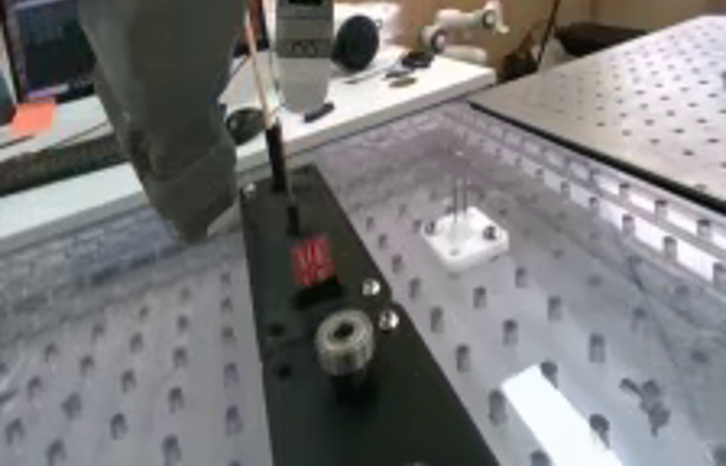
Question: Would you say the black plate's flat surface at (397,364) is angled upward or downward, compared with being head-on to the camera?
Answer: Up.

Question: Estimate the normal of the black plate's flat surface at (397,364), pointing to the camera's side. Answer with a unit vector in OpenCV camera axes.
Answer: (-0.16, -0.89, -0.43)

